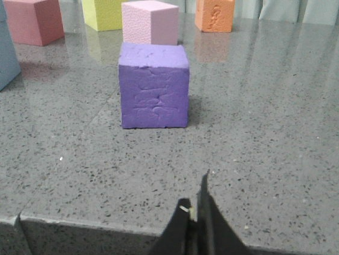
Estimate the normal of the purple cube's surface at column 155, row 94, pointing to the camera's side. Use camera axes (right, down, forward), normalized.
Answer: x=0.08, y=0.51, z=-0.86
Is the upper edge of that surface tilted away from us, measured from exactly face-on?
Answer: no
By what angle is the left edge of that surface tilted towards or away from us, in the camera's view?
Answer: towards by 3°
